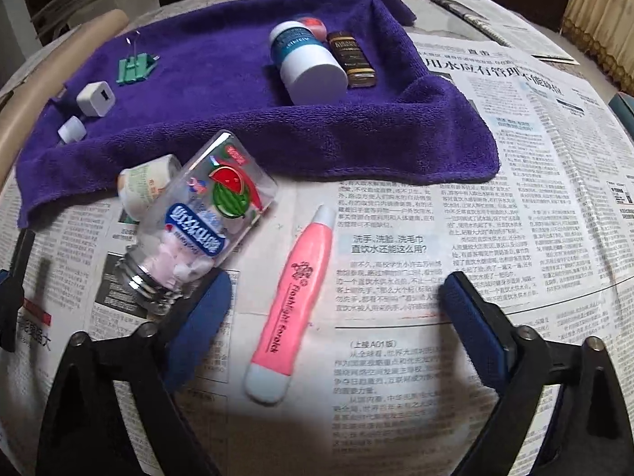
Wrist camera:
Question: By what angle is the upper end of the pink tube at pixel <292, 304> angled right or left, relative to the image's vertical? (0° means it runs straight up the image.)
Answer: 18 degrees right

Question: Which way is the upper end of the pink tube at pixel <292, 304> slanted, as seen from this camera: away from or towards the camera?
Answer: away from the camera

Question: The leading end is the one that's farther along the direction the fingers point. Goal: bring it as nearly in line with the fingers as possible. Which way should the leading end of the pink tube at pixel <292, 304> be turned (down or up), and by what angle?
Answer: turn it 43 degrees down

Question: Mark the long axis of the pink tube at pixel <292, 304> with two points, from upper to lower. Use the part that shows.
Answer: <325, 206> and <261, 402>

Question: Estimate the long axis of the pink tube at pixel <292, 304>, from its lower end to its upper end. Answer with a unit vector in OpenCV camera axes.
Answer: [0.29, -0.88, 0.37]

